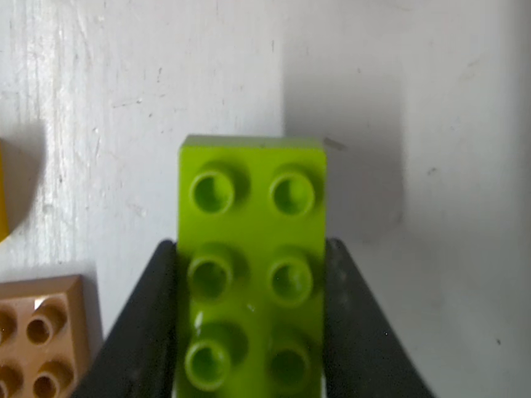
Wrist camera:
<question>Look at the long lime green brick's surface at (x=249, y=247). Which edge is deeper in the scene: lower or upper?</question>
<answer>lower</answer>
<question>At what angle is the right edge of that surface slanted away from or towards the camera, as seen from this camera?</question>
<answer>0 degrees</answer>
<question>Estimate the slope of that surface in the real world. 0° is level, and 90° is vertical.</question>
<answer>3 degrees</answer>
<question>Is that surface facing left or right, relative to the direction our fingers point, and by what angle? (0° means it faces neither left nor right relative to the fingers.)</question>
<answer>0 degrees</answer>
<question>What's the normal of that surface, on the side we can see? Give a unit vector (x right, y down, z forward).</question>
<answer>x=0.04, y=0.34, z=-0.94</answer>
